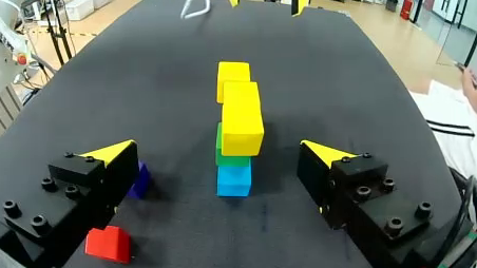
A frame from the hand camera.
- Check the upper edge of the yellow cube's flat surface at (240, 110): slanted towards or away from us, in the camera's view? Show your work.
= Normal (right, down, forward): x=0.08, y=-0.63, z=-0.78
Result: away
